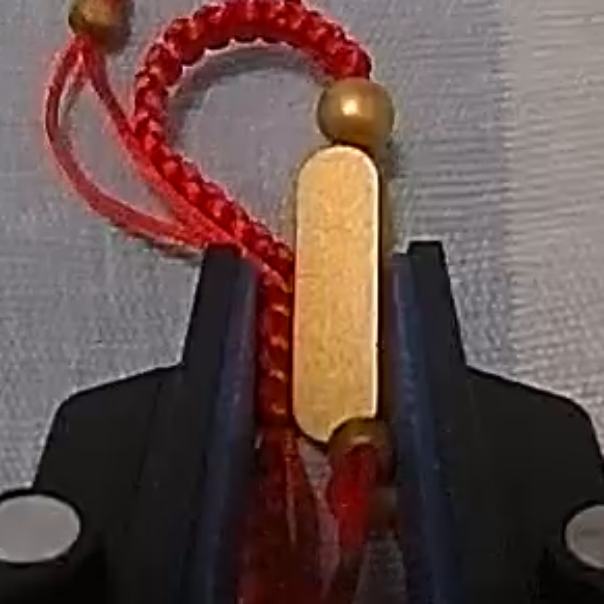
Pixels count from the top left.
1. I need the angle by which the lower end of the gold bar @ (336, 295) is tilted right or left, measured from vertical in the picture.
Left by 2 degrees.
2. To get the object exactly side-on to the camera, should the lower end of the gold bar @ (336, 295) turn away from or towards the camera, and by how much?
Turn it away from the camera by 15 degrees.
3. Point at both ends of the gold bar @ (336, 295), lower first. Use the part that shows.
(331, 443) and (342, 146)
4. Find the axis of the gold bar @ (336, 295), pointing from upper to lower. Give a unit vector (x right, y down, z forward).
(-0.04, 0.97, -0.24)
